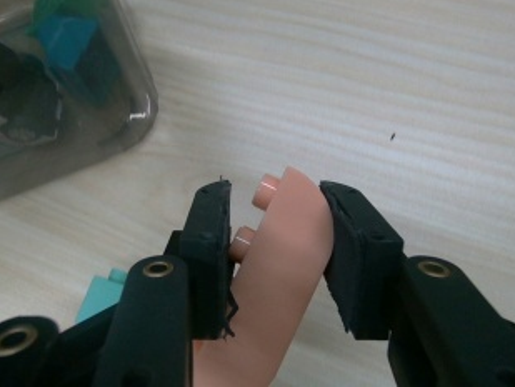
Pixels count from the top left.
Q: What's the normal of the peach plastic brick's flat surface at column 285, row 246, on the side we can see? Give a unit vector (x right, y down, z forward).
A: x=0.16, y=-0.25, z=-0.96
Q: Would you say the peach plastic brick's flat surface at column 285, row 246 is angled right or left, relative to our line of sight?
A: right
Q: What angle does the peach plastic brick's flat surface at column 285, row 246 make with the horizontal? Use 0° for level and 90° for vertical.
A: 13°
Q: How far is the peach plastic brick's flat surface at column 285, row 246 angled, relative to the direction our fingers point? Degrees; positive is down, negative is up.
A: -34
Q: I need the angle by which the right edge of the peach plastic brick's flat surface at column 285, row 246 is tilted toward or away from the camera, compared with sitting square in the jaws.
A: away by 7°
